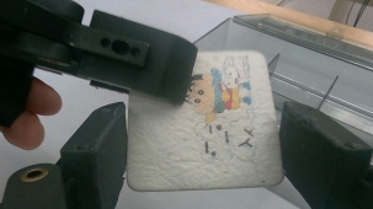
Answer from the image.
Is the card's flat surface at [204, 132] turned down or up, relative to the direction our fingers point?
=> Up.
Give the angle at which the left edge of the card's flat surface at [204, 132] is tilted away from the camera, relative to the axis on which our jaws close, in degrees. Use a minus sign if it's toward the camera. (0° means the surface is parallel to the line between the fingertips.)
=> 0
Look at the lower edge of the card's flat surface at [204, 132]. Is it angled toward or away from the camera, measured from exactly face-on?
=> Toward.
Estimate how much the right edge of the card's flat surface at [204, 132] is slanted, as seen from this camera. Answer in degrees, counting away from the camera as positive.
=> 5
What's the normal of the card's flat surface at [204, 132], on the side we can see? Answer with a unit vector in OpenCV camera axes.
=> x=0.02, y=-0.34, z=-0.94
